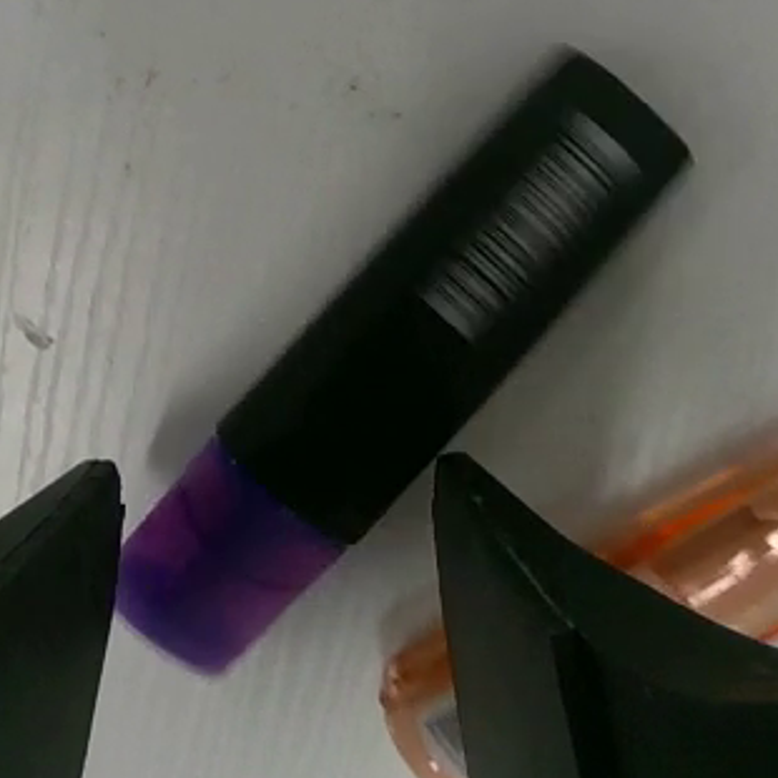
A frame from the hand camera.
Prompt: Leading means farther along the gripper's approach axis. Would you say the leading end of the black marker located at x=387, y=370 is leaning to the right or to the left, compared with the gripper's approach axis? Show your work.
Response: Ends: upper x=627, y=87; lower x=153, y=646
Axis, lower to upper (right, down, forward): x=0.64, y=-0.76, z=-0.13
Fingers: x=-0.05, y=-0.79, z=0.61
Result: Right

